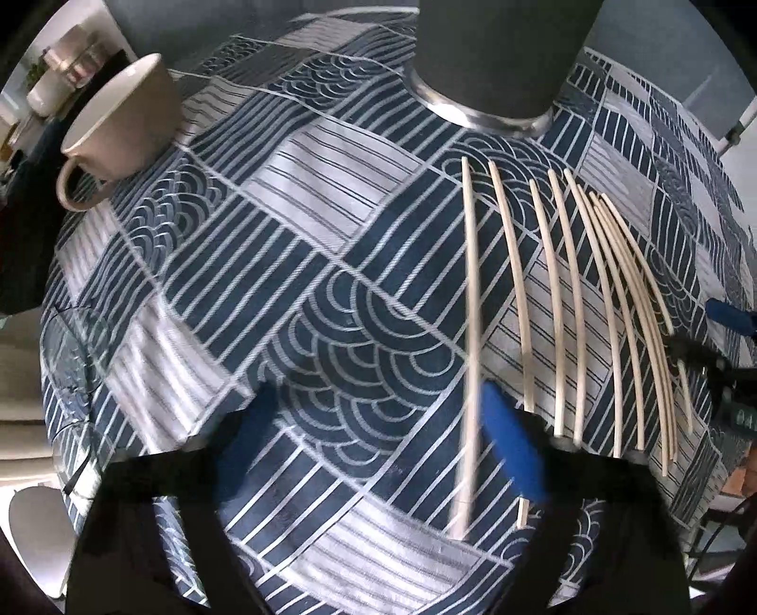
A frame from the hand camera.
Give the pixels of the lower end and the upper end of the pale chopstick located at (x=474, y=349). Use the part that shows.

(x=455, y=539) and (x=463, y=157)

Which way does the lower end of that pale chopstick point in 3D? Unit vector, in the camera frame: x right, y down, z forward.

(-0.06, 0.97, -0.23)

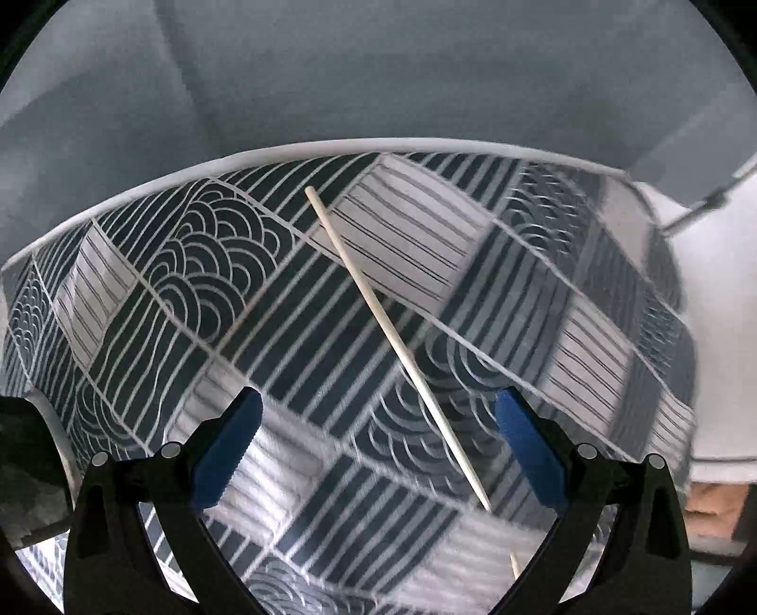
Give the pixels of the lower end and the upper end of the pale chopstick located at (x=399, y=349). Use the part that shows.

(x=492, y=509) and (x=306, y=187)

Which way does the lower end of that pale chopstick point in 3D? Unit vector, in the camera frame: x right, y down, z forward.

(0.49, 0.86, -0.15)

